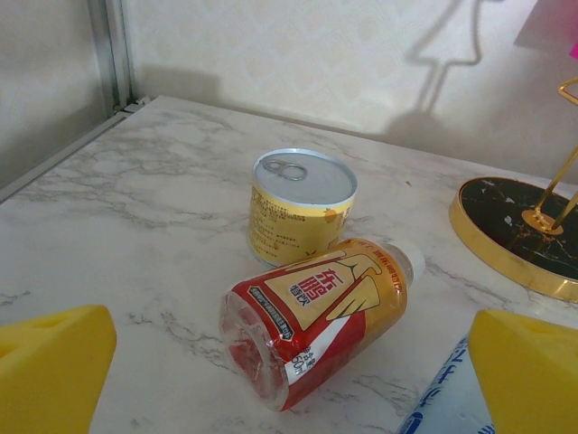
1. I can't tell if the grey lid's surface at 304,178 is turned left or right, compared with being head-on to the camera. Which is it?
Right
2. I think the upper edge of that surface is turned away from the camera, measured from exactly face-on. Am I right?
Yep
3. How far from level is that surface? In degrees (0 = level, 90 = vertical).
0 deg
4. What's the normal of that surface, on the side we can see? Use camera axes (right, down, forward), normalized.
(0.15, -0.78, -0.61)
